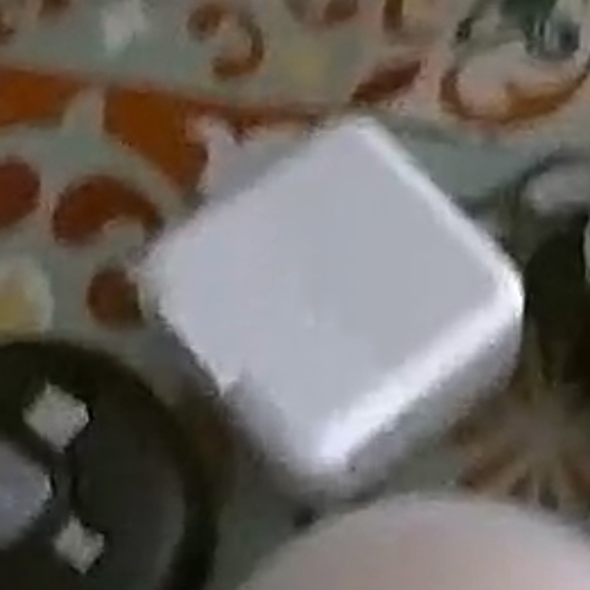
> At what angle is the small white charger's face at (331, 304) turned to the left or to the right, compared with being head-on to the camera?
3° to the left.
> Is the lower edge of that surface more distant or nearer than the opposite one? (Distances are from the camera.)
Nearer.
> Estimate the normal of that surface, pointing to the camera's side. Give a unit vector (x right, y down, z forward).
(-0.07, -0.43, -0.90)
